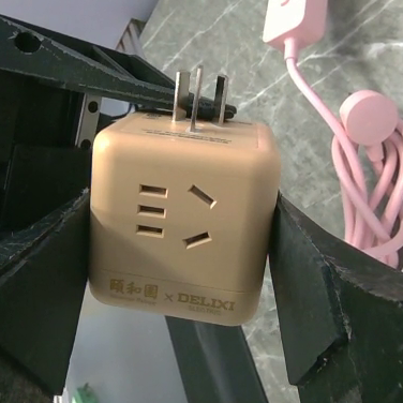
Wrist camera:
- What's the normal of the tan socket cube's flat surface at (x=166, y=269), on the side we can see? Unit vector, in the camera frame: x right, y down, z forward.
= x=-0.08, y=0.32, z=-0.94
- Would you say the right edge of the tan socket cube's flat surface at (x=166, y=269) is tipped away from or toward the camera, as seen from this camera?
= toward
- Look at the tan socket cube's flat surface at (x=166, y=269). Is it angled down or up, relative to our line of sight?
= down
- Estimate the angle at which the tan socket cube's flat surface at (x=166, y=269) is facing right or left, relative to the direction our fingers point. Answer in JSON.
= {"direction": "left", "degrees": 6}
